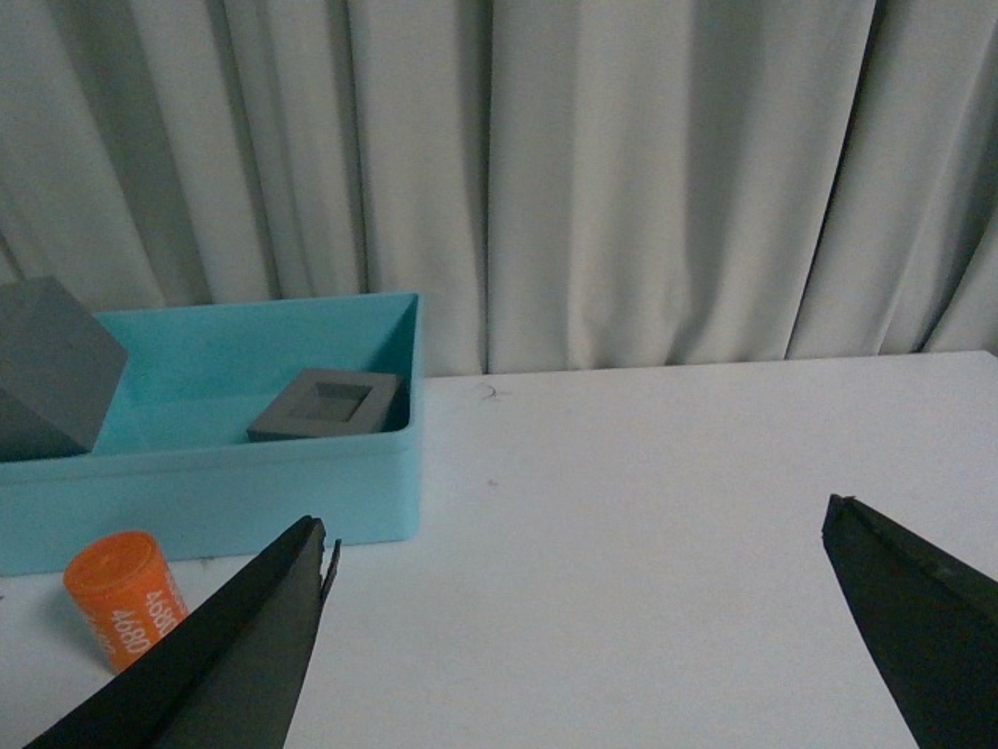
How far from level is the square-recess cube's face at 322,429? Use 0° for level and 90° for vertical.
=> 1 degree
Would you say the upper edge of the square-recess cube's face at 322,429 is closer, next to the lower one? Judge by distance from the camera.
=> No
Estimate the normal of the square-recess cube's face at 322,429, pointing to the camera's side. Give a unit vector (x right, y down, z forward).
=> (0.00, -0.86, -0.51)
